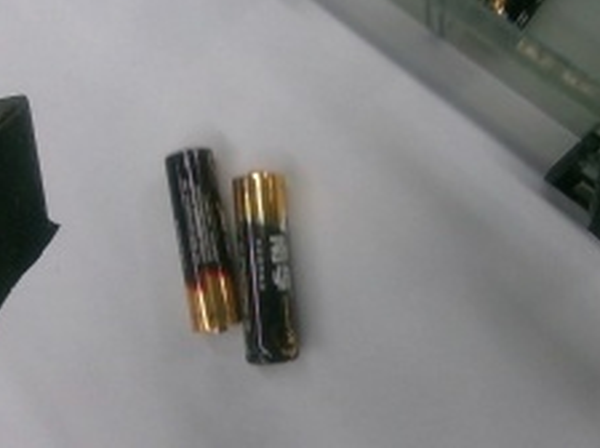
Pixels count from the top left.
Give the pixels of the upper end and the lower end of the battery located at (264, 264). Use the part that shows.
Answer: (255, 171) and (273, 363)
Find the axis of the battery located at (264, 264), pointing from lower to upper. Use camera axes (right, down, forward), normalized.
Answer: [-0.10, -0.99, -0.01]
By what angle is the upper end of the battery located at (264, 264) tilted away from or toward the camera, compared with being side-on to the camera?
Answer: toward the camera by 4 degrees
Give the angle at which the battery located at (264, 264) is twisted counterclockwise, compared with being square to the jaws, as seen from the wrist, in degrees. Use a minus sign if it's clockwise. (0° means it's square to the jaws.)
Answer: 6
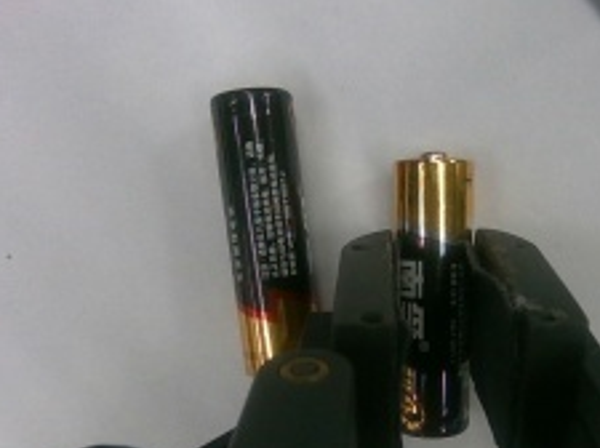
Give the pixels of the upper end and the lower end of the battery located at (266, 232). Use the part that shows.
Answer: (250, 88) and (281, 368)
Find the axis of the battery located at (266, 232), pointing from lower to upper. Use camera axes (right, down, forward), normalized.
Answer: [-0.09, -1.00, -0.01]
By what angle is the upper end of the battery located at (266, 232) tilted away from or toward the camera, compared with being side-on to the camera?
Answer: toward the camera by 1 degree
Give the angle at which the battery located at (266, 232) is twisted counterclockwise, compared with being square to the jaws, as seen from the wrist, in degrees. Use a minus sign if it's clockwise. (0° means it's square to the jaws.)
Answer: 5
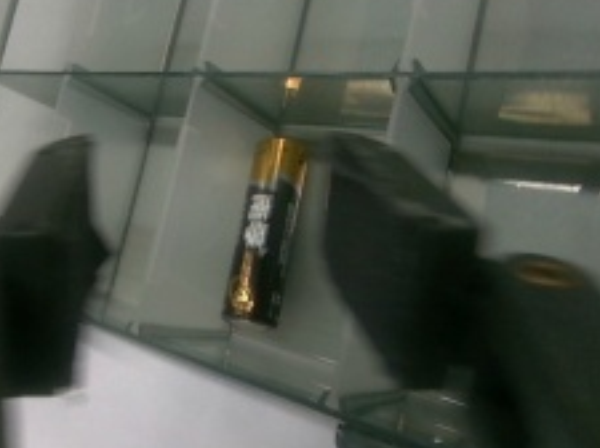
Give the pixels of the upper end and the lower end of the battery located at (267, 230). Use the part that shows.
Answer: (282, 137) and (252, 325)
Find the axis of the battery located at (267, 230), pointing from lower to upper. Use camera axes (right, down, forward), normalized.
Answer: [0.15, -0.98, 0.10]
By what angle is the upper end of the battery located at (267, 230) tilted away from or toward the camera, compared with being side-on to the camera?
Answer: away from the camera by 5 degrees
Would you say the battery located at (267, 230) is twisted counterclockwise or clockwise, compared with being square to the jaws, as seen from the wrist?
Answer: clockwise
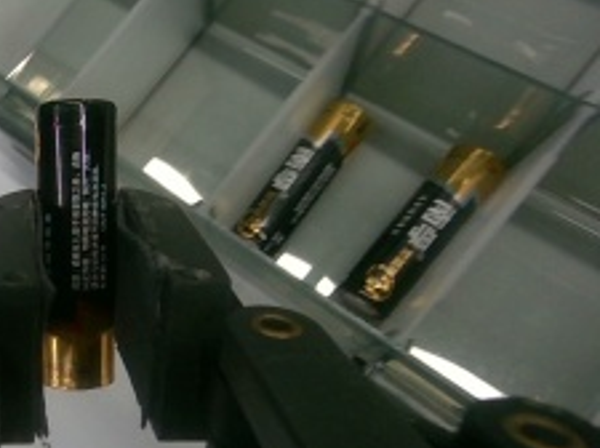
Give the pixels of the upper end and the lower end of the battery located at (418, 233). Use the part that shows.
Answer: (487, 149) and (356, 309)
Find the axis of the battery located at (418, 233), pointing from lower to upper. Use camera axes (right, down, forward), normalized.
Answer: [0.57, -0.78, 0.26]
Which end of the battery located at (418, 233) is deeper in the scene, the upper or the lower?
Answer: the upper end
